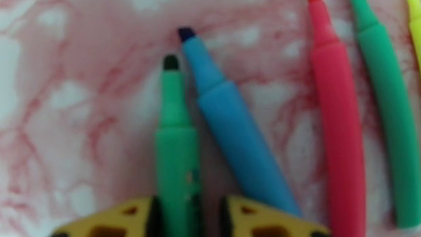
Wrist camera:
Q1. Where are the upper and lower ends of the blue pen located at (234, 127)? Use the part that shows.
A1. (180, 27) and (285, 224)

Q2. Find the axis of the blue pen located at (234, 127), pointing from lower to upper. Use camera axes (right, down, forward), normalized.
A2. [-0.46, -0.88, 0.09]

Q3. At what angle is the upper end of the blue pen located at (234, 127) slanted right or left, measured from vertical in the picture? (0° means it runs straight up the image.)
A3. left by 28 deg

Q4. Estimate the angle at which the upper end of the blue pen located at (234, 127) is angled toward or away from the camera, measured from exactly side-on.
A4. away by 2 deg

